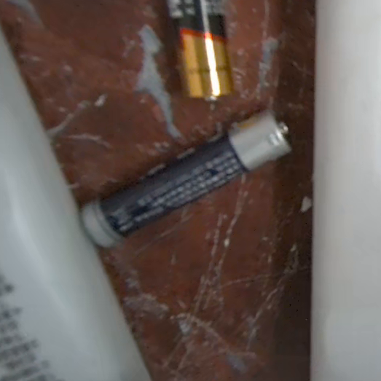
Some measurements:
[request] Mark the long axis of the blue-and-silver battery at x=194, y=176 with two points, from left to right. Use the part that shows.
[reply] x=88, y=233 and x=285, y=127
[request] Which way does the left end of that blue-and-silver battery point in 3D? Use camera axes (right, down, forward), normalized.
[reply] (-0.84, 0.46, 0.28)
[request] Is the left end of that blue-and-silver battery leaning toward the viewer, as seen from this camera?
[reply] No
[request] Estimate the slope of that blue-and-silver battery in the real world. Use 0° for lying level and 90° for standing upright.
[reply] 0°
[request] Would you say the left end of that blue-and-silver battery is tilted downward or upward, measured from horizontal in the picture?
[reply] Down
